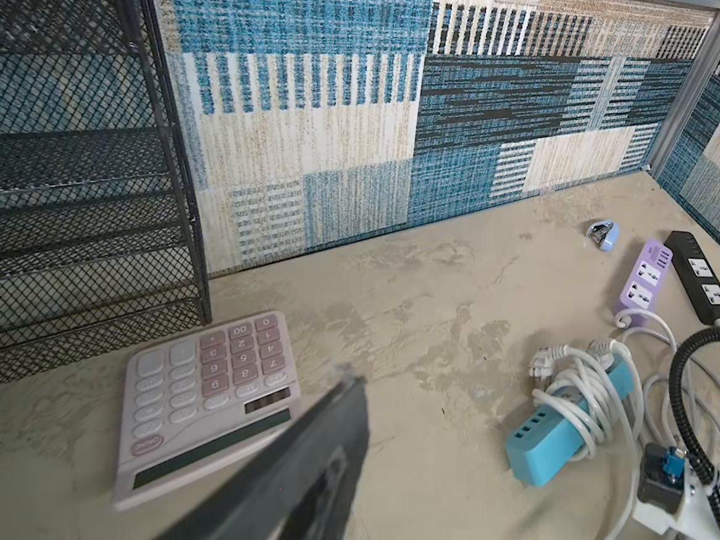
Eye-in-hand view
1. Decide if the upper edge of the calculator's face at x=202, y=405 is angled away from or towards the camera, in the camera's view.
Away
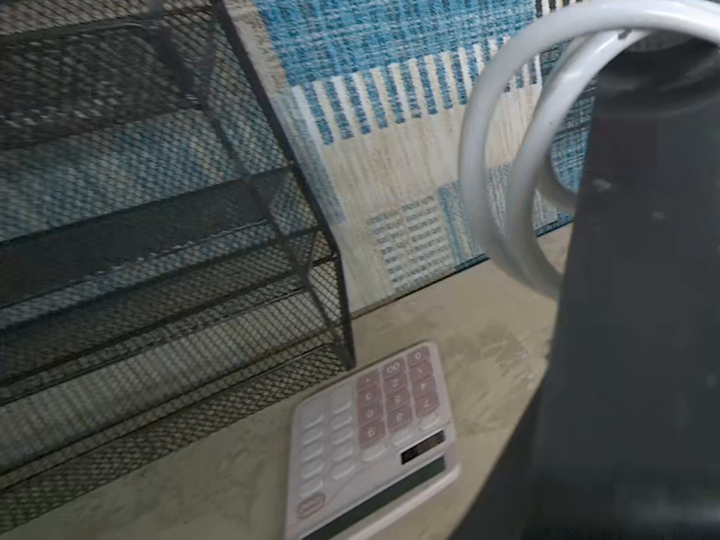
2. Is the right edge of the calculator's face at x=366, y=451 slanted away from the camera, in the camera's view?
No
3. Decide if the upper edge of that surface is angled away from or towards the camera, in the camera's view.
Away
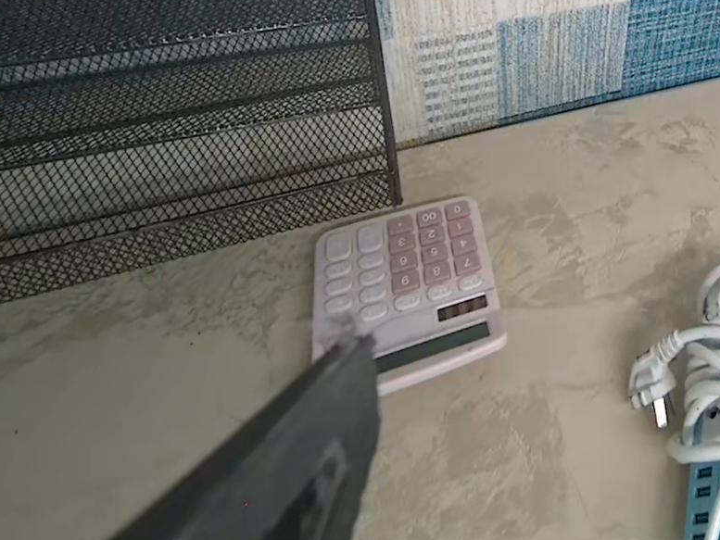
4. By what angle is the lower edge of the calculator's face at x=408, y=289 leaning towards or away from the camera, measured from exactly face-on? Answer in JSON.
{"direction": "towards", "degrees": 40}
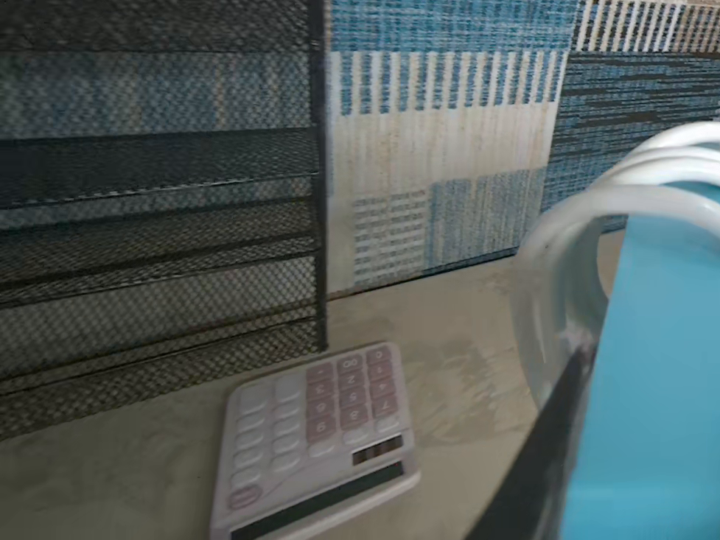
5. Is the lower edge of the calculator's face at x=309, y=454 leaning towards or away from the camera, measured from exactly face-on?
Towards
